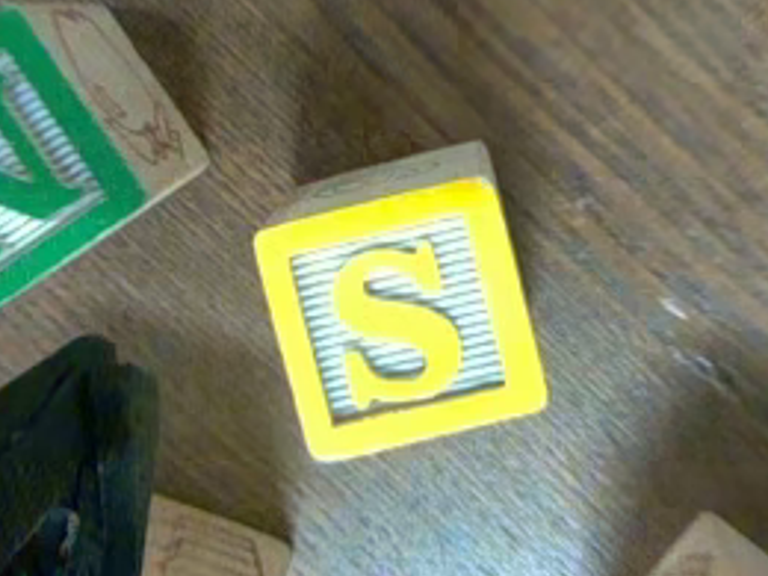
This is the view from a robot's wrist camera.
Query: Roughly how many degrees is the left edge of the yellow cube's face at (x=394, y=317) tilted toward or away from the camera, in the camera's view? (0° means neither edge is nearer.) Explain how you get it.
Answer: Normal (right, down, forward): [-0.06, 0.27, -0.96]
Result: Away by 3°.
